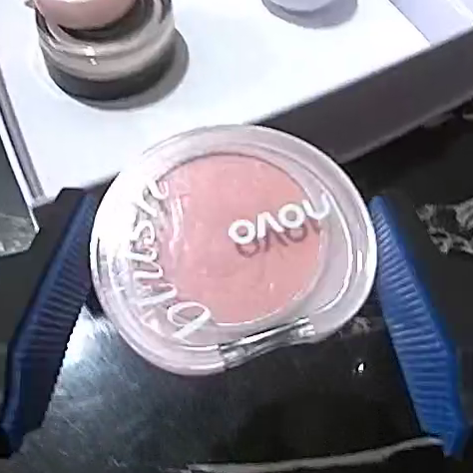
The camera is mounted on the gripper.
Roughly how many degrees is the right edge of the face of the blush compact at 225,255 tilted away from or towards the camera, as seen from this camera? 3° away
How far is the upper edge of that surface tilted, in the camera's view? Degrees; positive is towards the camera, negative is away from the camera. -18
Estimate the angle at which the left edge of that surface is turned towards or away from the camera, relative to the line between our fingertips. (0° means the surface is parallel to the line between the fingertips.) 3° towards
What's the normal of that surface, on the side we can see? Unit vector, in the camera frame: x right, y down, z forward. (0.07, -0.34, -0.94)
